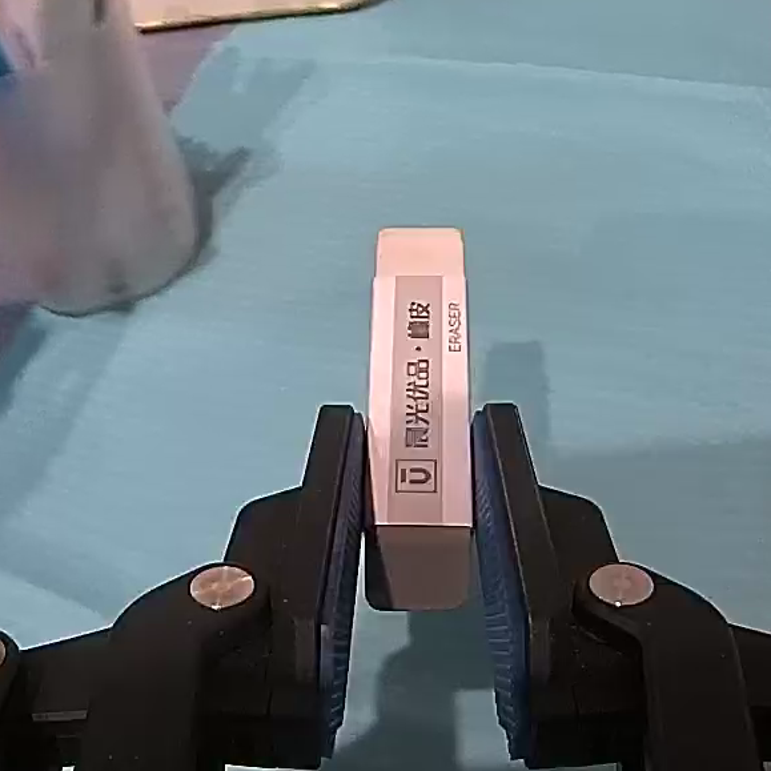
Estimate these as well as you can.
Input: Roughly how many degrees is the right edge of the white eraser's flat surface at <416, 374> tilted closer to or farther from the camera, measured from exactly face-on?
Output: Closer to the camera by 2 degrees
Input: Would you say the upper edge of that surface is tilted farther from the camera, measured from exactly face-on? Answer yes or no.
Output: Yes
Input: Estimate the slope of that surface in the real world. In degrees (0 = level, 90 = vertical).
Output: 7 degrees
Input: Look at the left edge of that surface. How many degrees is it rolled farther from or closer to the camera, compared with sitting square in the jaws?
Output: Farther from the camera by 2 degrees
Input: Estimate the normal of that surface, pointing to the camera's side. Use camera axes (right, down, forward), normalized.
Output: x=-0.06, y=-0.46, z=-0.88
